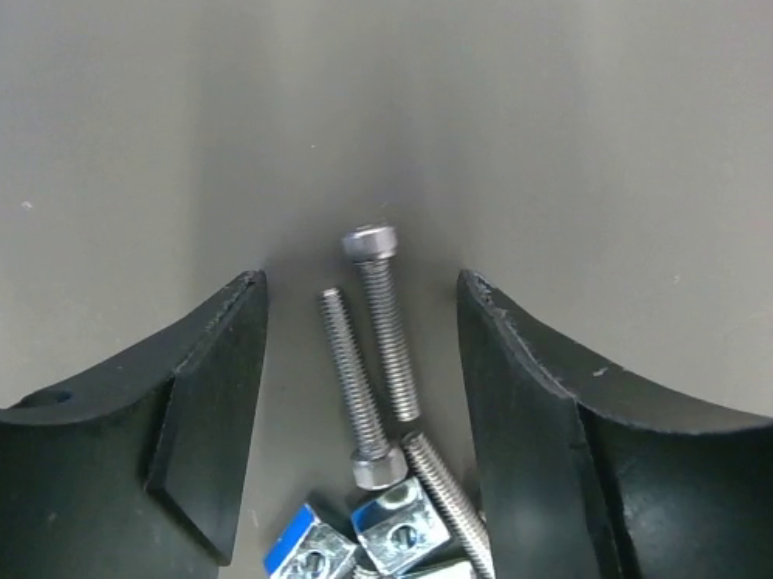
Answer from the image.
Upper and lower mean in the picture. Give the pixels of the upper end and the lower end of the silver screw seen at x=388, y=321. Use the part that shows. x=367, y=225 and x=410, y=421
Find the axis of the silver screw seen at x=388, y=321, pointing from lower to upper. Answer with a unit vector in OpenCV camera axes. (-0.21, -0.96, -0.16)
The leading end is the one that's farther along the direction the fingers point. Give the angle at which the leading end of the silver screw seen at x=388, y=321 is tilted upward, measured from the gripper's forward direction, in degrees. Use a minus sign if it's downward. 41
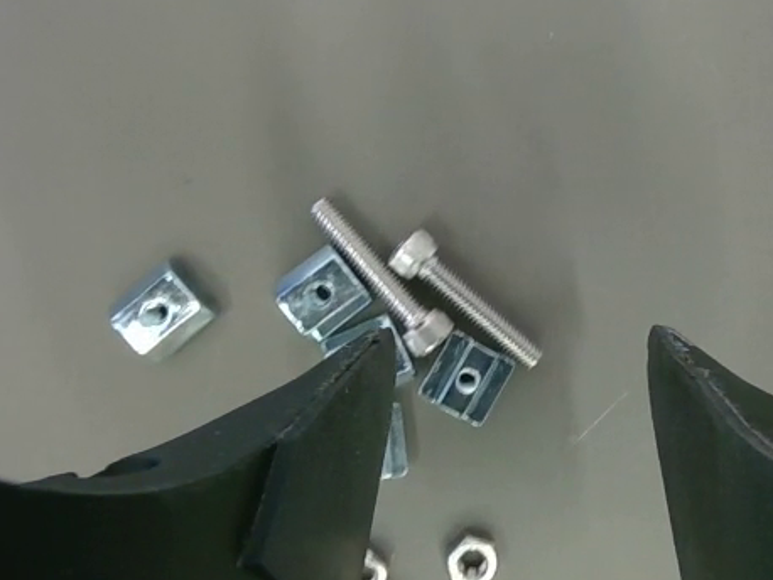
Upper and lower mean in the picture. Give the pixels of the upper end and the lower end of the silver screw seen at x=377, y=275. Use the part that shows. x=314, y=204 and x=438, y=345
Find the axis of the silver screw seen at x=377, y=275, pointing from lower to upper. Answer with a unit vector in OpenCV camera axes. (-0.65, -0.76, 0.02)
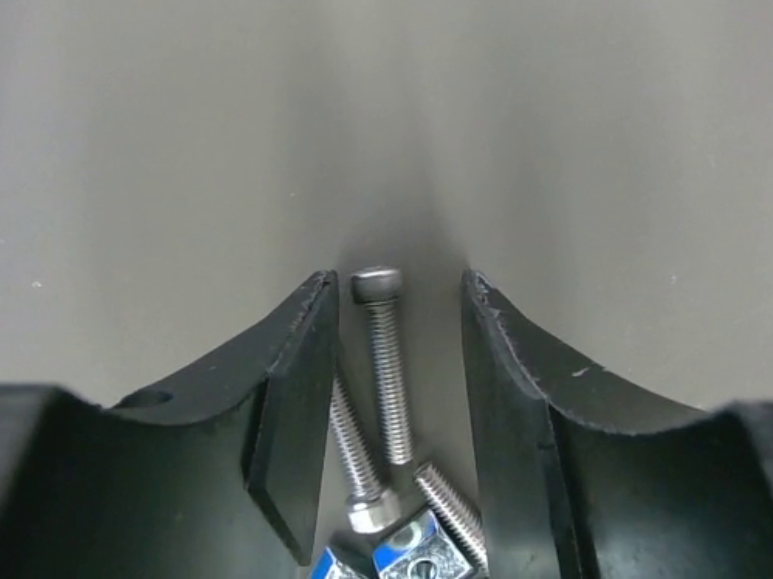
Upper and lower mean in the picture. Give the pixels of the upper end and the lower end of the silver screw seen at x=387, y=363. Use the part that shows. x=374, y=268 and x=401, y=465
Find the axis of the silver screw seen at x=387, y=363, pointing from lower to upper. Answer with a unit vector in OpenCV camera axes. (-0.13, -0.99, -0.08)
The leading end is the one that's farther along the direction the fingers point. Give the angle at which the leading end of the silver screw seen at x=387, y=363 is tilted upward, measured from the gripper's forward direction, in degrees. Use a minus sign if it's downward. 38
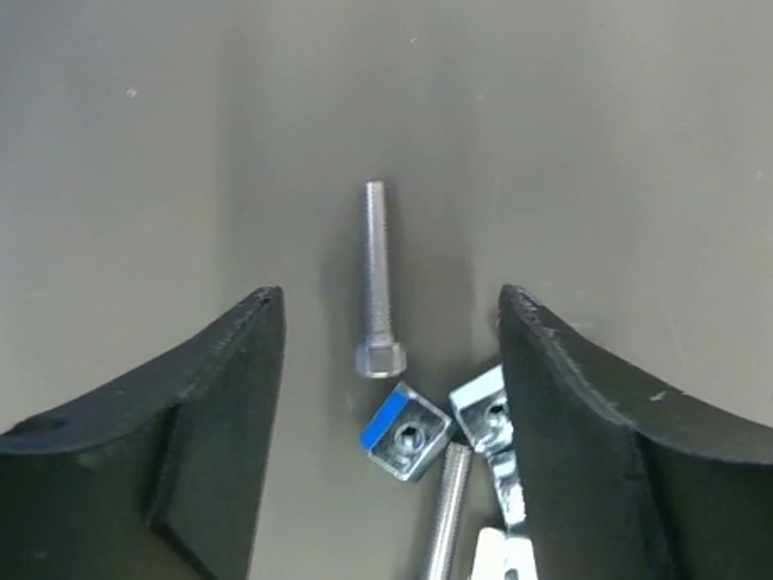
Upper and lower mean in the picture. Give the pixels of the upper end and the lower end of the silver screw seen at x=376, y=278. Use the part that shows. x=375, y=181 and x=377, y=377
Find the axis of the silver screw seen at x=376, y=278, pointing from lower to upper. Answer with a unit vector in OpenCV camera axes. (-0.01, -0.99, -0.10)
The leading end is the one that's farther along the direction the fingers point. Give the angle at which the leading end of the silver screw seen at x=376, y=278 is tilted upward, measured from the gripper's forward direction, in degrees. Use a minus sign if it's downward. 40
